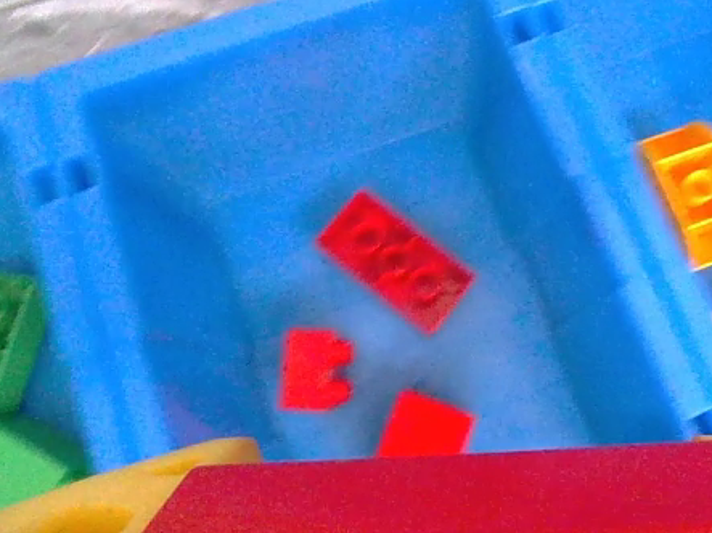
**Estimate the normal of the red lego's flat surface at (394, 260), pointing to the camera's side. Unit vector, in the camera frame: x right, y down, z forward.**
[-0.11, -0.11, -0.99]

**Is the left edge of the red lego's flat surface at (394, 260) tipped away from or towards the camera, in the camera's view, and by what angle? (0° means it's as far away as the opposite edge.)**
Away from the camera by 3 degrees.

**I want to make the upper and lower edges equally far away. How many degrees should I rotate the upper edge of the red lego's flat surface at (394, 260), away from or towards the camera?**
Turn it towards the camera by 7 degrees.

